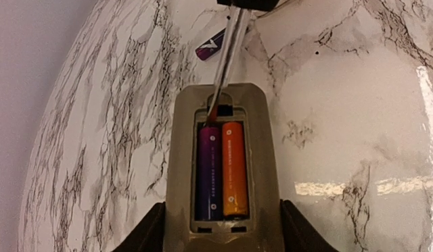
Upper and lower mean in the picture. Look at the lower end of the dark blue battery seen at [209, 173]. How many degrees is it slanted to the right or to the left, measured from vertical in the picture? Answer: 1 degree left
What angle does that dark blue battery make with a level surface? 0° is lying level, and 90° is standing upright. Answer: 6 degrees
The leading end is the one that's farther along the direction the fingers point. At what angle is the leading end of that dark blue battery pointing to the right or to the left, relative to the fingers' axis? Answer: 1 degree right
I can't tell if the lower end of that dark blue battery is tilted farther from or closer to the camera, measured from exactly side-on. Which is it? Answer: closer
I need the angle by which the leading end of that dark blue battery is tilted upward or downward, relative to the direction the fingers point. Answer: 30 degrees up
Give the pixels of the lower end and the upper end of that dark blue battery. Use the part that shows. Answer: [208, 220] and [210, 126]
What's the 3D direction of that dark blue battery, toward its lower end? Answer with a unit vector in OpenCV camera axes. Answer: (-0.01, 0.88, -0.48)
